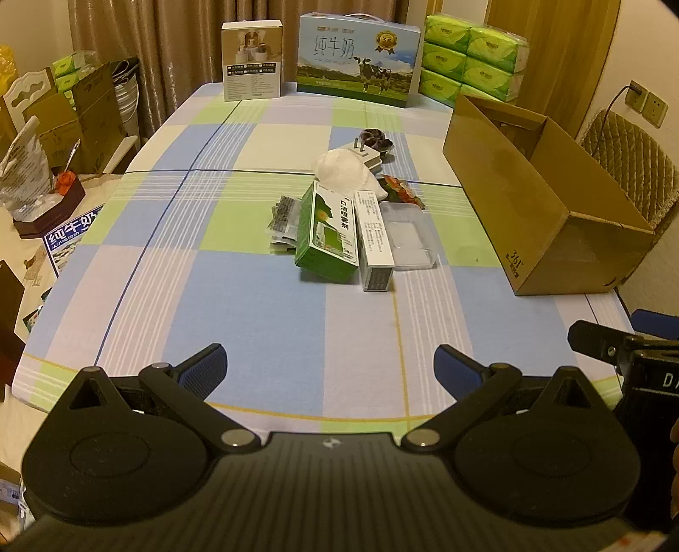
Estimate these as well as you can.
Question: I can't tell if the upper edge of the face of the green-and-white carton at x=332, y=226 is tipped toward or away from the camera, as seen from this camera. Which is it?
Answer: Away from the camera

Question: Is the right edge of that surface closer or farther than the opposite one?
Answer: Farther

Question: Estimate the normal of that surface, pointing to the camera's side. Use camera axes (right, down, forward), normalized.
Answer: (0.53, -0.56, -0.64)

